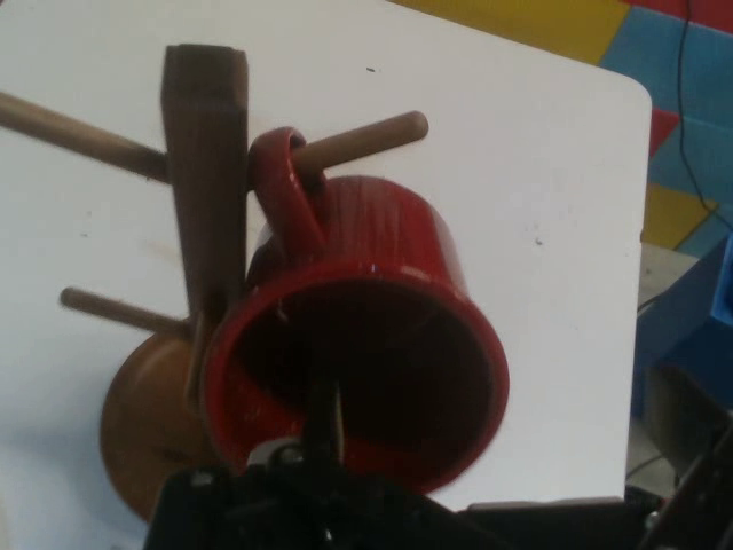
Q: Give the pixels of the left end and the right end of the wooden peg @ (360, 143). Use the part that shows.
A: (293, 164) and (427, 121)
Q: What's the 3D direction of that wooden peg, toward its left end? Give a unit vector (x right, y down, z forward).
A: (-0.91, 0.22, 0.36)
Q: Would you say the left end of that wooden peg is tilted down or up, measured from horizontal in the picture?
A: down
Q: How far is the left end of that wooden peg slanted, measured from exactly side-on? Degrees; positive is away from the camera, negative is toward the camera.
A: 19
